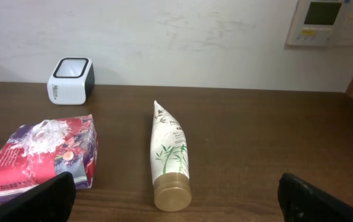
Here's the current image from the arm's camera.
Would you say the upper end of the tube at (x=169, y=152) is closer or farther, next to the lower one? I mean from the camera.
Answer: farther
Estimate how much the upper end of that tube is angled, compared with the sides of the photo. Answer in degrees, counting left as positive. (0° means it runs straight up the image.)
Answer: 6
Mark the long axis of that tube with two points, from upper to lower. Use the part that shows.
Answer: (x=163, y=100) and (x=175, y=211)
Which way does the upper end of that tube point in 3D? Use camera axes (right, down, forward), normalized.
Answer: [-0.11, -0.58, 0.81]
